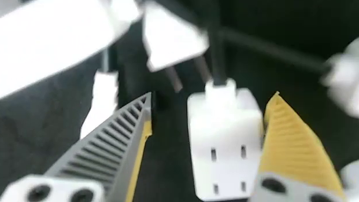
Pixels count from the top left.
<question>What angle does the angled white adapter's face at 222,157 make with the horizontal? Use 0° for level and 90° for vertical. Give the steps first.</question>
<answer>Normal (right, down, forward): x=0.01, y=0.49, z=-0.87
Up: x=0.05, y=0.54, z=-0.84
Result: 4°</answer>
